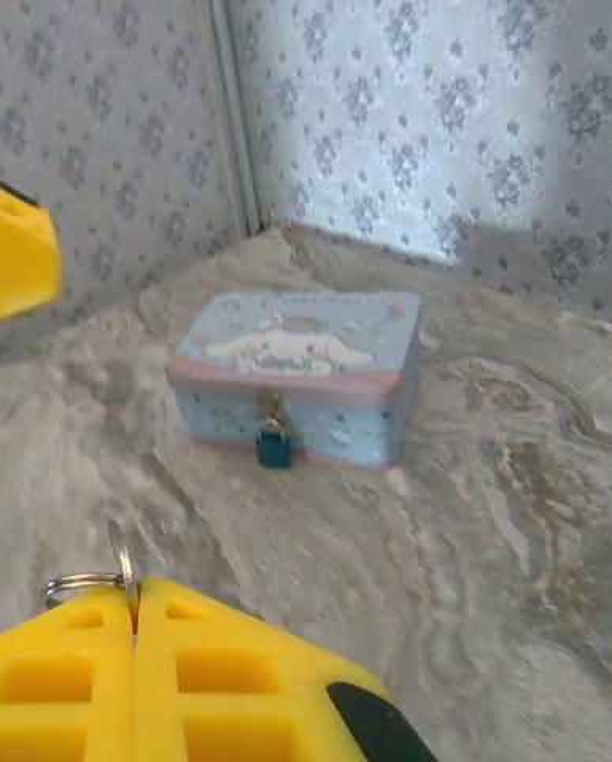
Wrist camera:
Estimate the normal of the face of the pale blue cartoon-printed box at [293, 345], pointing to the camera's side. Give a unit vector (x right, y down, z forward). (-0.10, -0.79, -0.61)
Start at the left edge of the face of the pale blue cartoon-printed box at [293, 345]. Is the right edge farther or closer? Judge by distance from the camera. Closer.
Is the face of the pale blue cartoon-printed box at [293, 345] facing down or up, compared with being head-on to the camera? Up.
